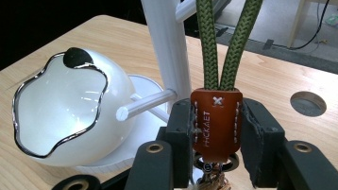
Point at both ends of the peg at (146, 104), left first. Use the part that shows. (115, 116) and (175, 92)
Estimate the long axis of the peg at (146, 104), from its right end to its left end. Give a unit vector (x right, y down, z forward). (-0.49, 0.20, -0.85)
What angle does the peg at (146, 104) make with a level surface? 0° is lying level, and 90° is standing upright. 34 deg.
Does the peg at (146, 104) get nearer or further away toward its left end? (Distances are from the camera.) Nearer.
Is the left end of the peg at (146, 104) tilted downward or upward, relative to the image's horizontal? Down.
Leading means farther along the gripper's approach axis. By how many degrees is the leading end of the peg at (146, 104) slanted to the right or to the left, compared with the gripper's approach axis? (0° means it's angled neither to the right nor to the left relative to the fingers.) Right by 21 deg.
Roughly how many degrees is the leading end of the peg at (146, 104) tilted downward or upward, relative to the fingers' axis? Down by 3 deg.
